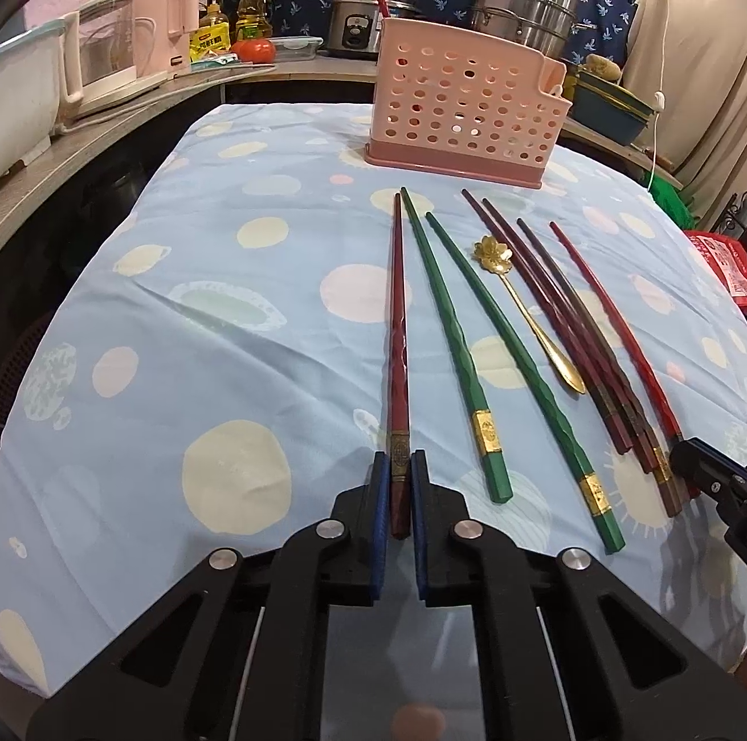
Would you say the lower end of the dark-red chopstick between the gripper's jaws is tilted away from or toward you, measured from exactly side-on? toward
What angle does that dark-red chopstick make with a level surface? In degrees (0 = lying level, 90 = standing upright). 1°
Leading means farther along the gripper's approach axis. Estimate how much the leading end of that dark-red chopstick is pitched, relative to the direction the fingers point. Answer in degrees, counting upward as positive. 39
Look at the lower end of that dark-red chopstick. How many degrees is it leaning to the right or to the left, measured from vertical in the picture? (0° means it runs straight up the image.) 0°
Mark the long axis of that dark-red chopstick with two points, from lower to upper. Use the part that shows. <399, 539> and <396, 194>
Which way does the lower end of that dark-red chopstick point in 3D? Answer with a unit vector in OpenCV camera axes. [-0.03, 0.81, -0.58]
